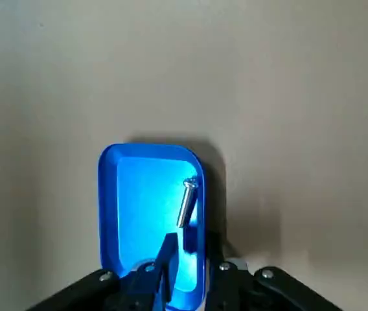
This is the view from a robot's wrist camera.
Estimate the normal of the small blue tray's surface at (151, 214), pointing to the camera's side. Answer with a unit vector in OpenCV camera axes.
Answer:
(-0.52, 0.04, -0.86)
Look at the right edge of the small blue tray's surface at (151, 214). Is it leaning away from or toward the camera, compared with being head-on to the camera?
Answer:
Toward
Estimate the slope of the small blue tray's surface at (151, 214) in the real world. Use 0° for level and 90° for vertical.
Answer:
2°
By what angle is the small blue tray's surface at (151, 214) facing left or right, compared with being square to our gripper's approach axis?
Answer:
Left by 25°
